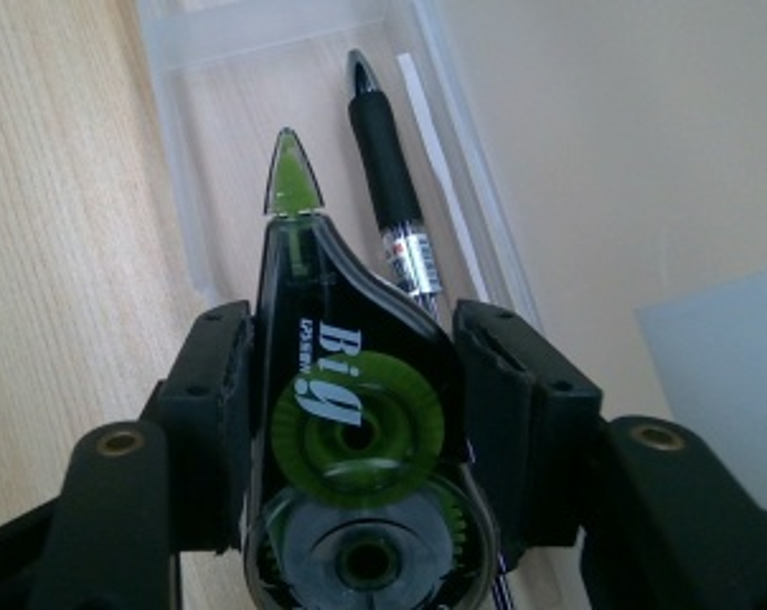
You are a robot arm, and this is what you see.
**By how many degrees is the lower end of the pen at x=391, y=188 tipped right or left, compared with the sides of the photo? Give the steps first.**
Ends: lower x=427, y=318; upper x=352, y=50
Result: 16° right.

